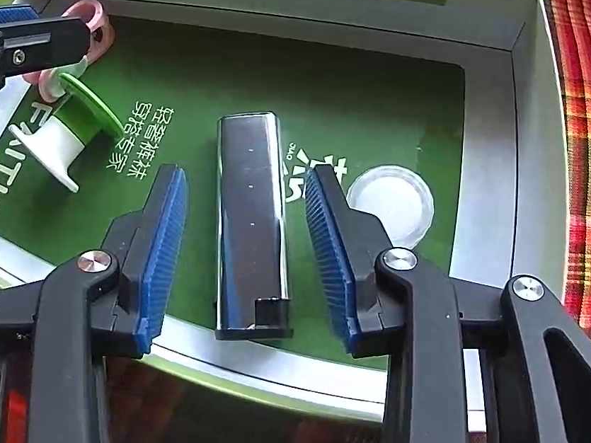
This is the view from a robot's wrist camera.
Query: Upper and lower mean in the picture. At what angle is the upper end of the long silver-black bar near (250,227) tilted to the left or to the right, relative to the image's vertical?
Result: 3 degrees left
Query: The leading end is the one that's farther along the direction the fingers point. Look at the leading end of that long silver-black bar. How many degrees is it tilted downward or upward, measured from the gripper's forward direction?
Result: 38 degrees up
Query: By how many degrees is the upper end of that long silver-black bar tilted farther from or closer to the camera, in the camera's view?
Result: 17 degrees farther
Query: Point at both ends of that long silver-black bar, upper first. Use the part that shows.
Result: (244,112) and (255,341)
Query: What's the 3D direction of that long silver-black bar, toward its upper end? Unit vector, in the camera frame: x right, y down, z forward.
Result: x=-0.09, y=-0.95, z=0.28
